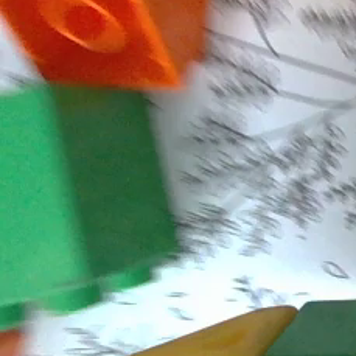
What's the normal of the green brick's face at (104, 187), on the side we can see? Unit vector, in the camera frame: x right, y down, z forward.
(0.85, -0.17, -0.50)

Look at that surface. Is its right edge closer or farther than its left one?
Farther.

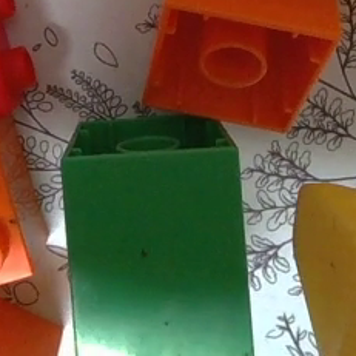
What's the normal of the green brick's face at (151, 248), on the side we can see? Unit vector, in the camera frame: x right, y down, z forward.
(0.05, 0.28, -0.96)

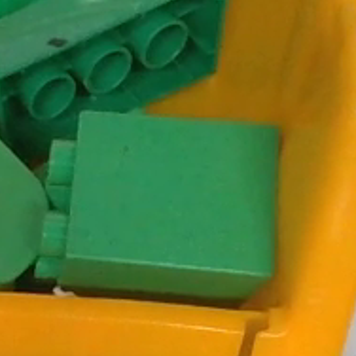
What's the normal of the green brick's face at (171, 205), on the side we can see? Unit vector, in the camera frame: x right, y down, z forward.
(0.19, -0.45, -0.87)

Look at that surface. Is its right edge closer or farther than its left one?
Farther.

